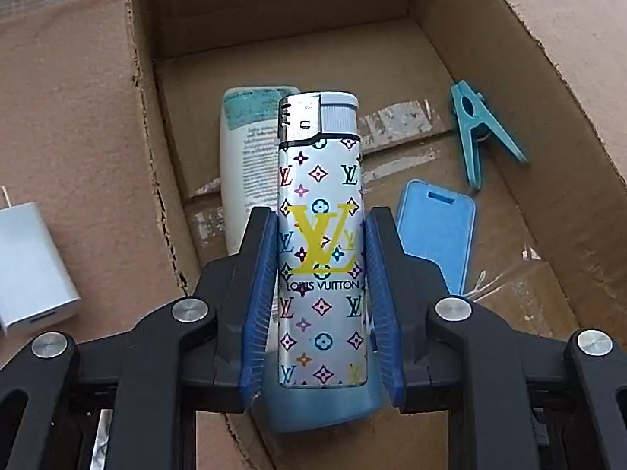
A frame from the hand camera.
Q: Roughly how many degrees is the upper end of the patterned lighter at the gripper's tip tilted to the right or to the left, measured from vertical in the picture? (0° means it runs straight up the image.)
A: To the left by 2 degrees.
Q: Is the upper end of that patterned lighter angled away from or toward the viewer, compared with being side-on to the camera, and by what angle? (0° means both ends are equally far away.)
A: Away from the viewer by 5 degrees.
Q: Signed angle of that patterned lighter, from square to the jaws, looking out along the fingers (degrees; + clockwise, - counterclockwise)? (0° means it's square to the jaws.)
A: -3
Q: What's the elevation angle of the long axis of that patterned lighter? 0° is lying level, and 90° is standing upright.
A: 12 degrees.
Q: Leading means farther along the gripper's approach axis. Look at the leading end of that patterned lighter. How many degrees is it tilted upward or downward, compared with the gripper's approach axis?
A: Upward by 53 degrees.
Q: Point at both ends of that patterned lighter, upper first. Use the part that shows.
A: (315, 92) and (325, 387)
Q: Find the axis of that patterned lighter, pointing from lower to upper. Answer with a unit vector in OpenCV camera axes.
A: [-0.03, -1.00, 0.09]
